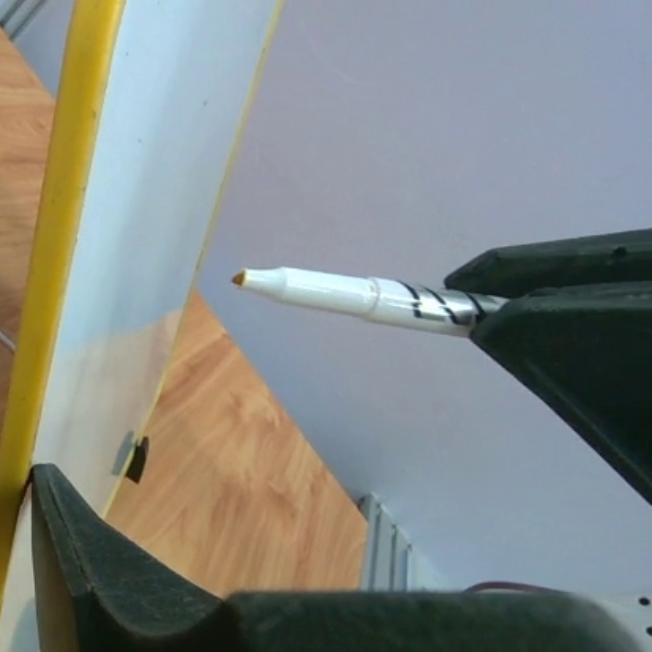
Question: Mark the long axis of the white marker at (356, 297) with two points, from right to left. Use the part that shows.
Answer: (499, 321) and (233, 275)

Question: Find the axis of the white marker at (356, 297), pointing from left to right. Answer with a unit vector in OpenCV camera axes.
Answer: (0.88, 0.18, 0.44)

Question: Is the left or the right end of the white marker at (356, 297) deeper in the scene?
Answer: The right end.

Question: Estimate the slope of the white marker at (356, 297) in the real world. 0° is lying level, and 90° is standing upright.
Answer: 33 deg.

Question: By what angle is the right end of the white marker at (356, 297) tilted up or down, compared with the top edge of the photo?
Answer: Down by 10 deg.

